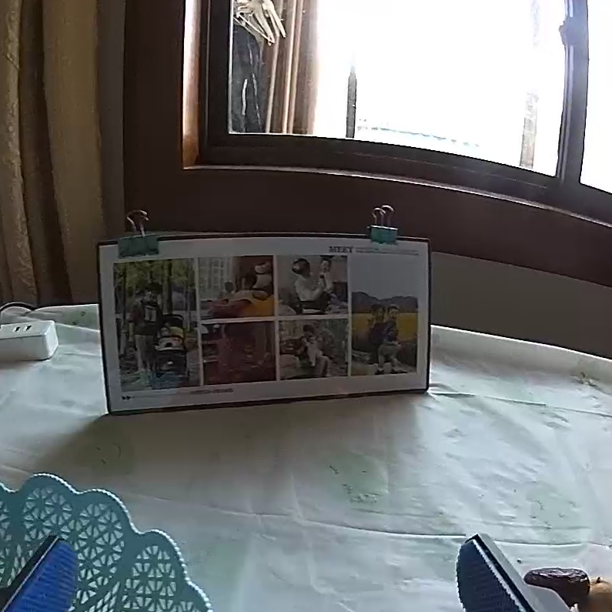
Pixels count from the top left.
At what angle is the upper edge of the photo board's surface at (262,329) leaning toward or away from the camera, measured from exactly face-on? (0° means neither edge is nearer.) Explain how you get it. Normal (right, down, forward): x=0.27, y=0.04, z=-0.96
Result: Toward the camera by 5 degrees
